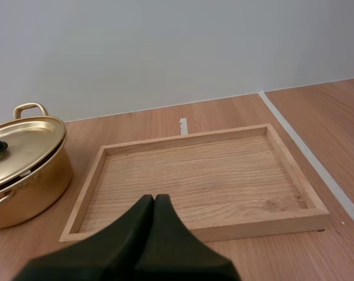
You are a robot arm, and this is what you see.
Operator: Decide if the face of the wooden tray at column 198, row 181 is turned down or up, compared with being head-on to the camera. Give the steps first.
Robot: Normal (right, down, forward): (-0.16, -0.80, -0.57)
Result: up
